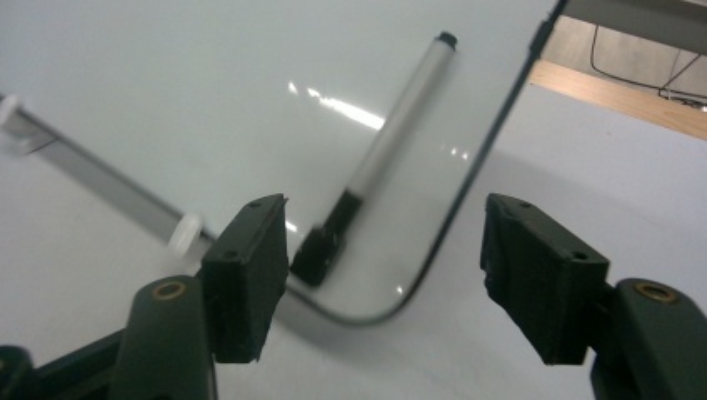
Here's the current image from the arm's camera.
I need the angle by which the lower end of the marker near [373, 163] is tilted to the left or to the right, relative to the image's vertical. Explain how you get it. Ends: lower [302, 280]; upper [451, 35]
Result: 31 degrees left
